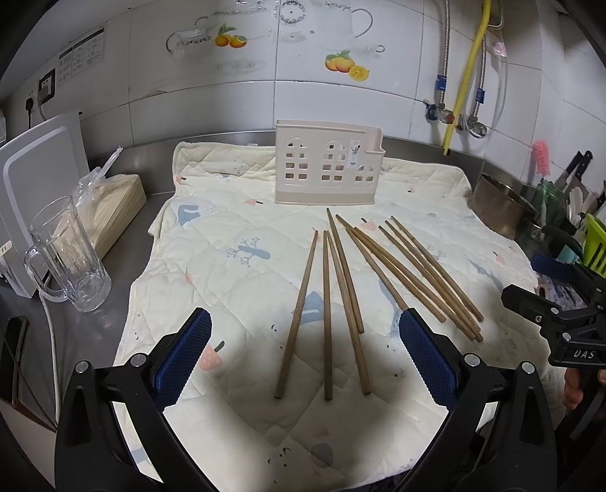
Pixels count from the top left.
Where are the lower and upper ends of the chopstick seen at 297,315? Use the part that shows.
277,398 and 316,230

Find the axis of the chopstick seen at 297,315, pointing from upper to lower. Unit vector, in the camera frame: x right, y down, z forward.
x=-0.17, y=0.60, z=-0.78

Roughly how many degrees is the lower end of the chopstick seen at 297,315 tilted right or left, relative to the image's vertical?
13 deg left

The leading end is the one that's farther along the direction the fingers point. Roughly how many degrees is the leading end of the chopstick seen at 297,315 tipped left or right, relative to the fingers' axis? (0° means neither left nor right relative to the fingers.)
10 deg right

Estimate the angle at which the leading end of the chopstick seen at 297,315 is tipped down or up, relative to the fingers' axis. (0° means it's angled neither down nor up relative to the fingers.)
22 deg up

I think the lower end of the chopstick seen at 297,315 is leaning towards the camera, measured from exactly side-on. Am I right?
Yes

